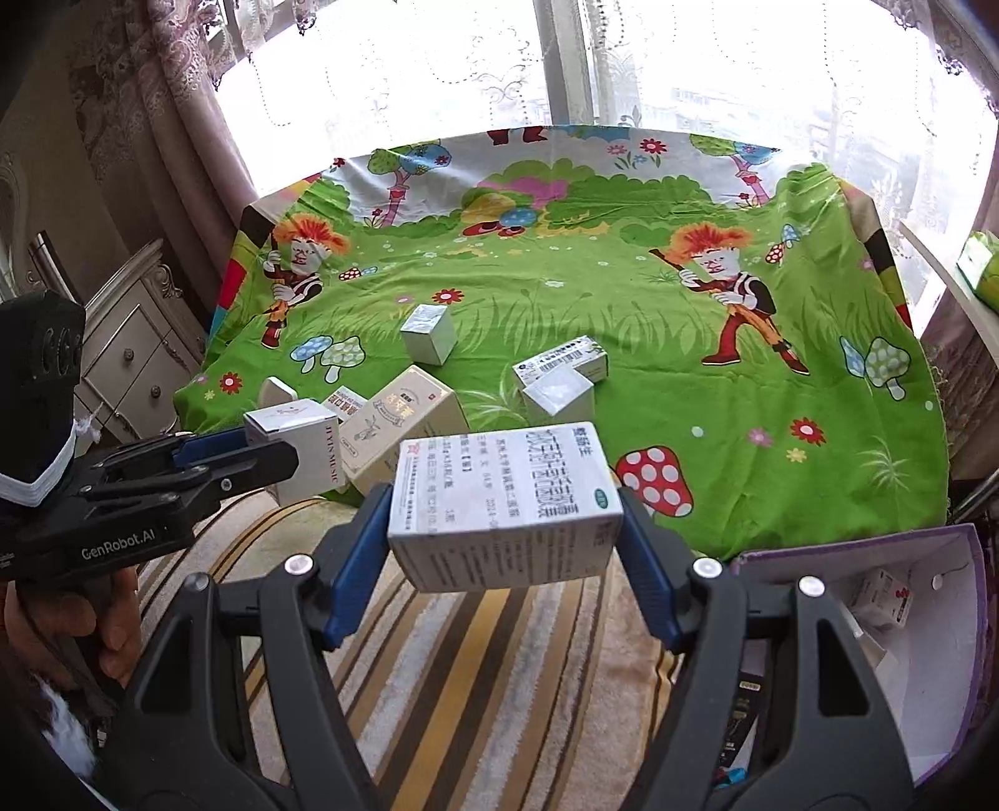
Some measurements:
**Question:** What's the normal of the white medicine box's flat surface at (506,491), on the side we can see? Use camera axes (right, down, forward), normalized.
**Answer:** x=-0.05, y=-0.78, z=-0.62

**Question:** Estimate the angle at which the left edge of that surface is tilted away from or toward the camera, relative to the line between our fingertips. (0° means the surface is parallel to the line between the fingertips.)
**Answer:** 3° away from the camera

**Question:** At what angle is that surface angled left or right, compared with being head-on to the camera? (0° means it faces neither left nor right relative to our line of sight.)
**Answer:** 3° left

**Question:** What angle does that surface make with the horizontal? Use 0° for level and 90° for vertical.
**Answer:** 13°

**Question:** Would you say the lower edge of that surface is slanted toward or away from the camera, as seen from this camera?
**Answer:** toward the camera

